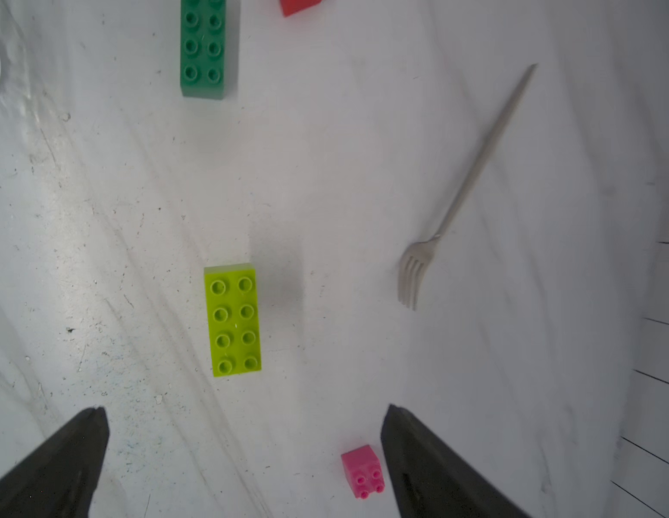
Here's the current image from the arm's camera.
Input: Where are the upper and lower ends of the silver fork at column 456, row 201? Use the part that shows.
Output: column 538, row 64 and column 396, row 300
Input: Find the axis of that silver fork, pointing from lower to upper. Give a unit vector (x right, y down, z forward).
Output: (0.51, -0.86, 0.06)
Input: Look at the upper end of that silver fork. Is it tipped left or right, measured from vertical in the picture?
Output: right
